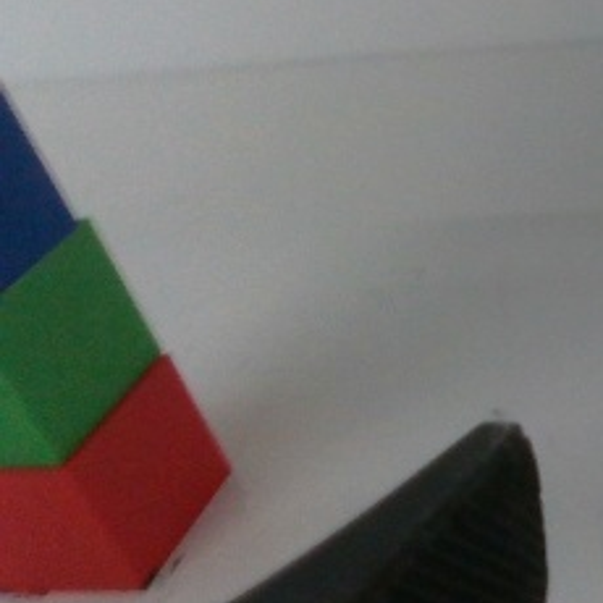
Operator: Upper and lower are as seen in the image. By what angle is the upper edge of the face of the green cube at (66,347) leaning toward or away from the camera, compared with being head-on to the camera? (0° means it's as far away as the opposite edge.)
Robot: 2 degrees toward the camera
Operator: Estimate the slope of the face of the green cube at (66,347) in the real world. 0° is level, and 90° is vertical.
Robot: 88 degrees
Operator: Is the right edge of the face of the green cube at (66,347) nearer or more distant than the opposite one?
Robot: more distant
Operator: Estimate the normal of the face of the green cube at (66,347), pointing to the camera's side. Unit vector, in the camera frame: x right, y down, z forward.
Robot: (0.82, 0.01, -0.57)
